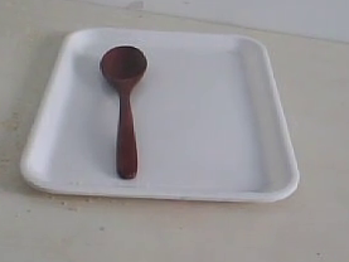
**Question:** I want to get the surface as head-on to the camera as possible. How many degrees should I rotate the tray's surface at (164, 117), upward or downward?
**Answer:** Turn it down by 58 degrees.

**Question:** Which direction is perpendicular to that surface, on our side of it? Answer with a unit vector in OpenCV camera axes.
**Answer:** x=0.05, y=-0.83, z=-0.55

